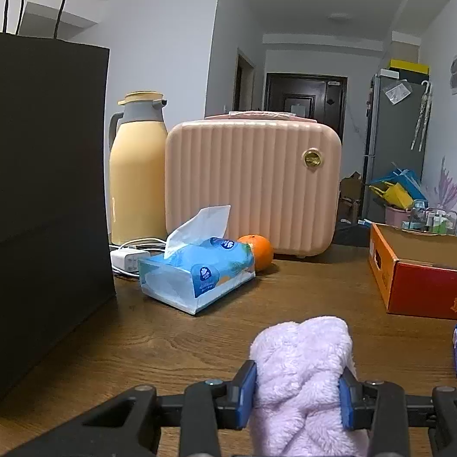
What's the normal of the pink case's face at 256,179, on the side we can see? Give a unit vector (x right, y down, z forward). [-0.25, 0.23, -0.94]
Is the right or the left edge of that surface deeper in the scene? Left.
